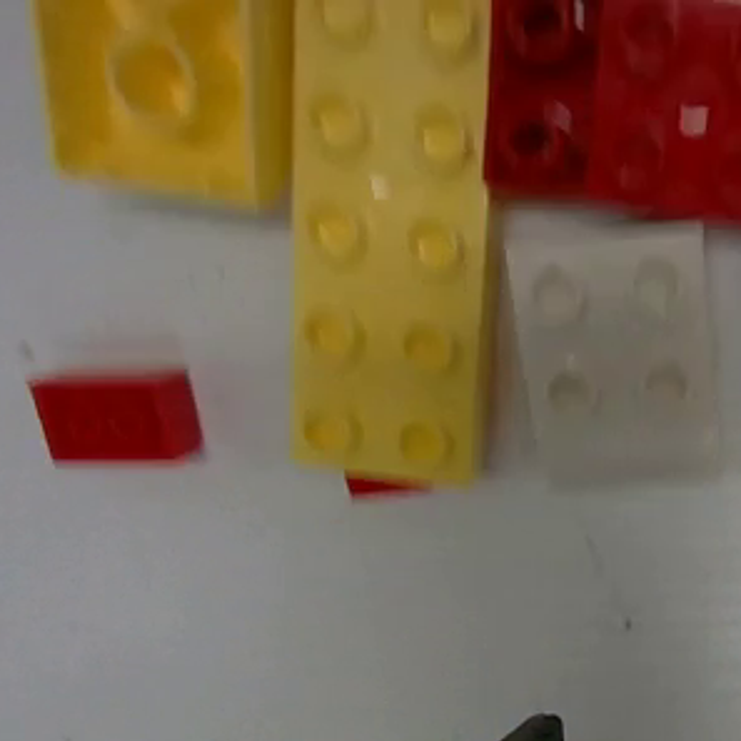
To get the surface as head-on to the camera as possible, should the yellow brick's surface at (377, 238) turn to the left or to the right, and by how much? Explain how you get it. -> Normal (right, down, forward): x=-0.17, y=0.18, z=-0.97
Result: turn it 9° to the right
